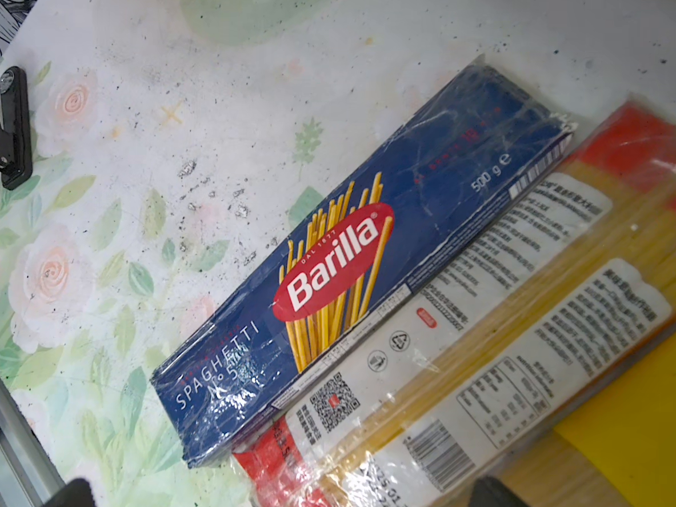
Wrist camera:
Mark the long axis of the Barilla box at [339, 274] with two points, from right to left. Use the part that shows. [536, 87] and [167, 437]
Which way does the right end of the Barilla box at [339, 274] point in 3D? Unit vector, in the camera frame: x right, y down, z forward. [0.74, -0.67, 0.02]
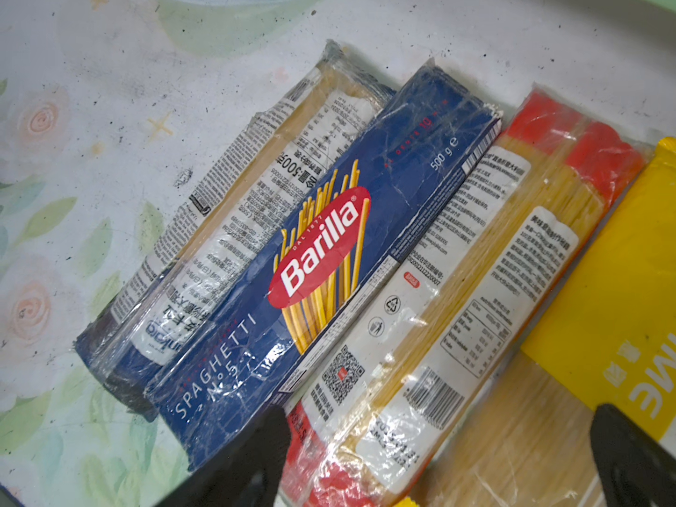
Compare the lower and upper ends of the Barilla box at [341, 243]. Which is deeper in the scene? Lower.
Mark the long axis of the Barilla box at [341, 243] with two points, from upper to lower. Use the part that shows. [472, 80] and [171, 457]
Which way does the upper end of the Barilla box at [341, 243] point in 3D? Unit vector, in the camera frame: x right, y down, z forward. [0.62, -0.77, -0.14]
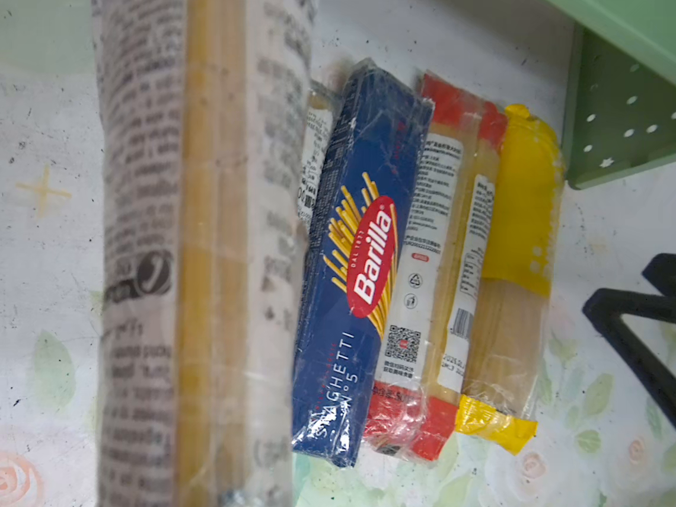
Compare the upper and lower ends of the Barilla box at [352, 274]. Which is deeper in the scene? Upper.
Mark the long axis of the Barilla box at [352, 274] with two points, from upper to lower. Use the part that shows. [391, 59] and [319, 460]
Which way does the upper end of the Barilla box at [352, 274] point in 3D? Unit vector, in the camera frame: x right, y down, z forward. [0.15, -0.93, 0.32]
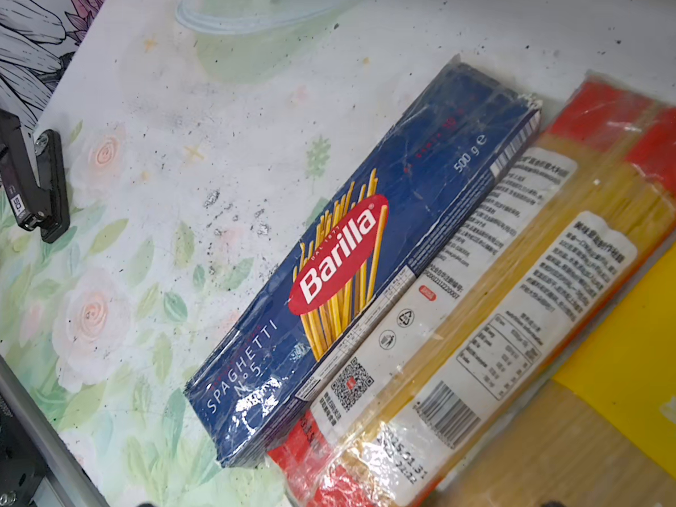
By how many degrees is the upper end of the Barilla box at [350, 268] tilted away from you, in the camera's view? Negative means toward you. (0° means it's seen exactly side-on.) 0
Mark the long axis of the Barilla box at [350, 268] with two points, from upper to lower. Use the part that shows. [505, 70] and [206, 451]
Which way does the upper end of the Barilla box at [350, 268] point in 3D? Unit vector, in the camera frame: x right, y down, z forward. [0.64, -0.77, 0.00]
